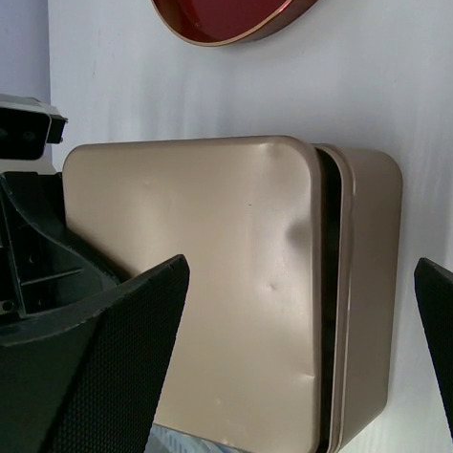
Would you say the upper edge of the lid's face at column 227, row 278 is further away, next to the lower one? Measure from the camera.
No
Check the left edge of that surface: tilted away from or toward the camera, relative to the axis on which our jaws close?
Away
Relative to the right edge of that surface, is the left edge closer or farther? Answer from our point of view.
Farther
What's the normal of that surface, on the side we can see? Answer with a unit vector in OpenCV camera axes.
(-0.58, 0.14, -0.81)
